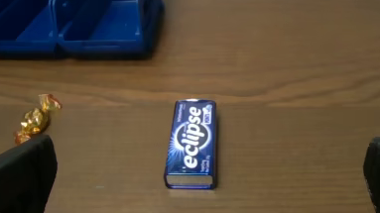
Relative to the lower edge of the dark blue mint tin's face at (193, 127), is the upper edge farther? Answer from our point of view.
Yes

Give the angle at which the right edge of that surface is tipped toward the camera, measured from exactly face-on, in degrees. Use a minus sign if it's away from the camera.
4

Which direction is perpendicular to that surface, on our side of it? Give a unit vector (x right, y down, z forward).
(-0.06, -0.66, -0.75)

